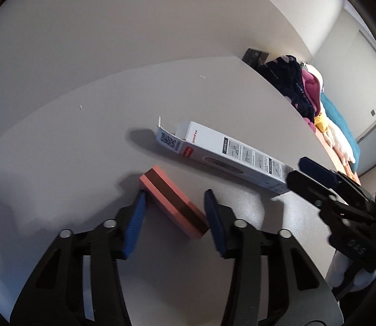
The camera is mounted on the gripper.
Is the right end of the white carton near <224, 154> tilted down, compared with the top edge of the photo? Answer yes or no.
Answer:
Yes
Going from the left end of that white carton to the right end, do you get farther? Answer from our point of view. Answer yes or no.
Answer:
Yes
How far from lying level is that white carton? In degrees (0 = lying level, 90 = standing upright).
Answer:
1°
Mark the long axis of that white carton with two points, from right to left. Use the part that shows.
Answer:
<291, 184> and <155, 127>
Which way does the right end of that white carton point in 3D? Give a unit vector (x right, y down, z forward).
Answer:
(0.93, 0.35, 0.11)
